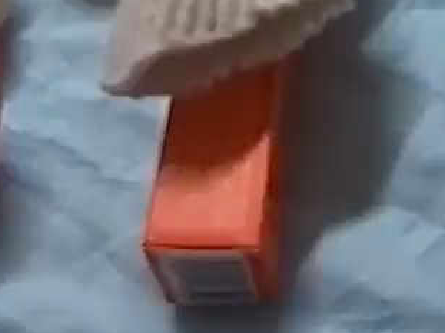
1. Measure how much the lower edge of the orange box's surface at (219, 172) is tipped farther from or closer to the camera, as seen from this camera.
33° closer to the camera.
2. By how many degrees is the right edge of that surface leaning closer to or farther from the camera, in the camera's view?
12° closer to the camera.
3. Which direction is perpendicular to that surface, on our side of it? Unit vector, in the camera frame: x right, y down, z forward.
x=-0.17, y=-0.55, z=-0.82
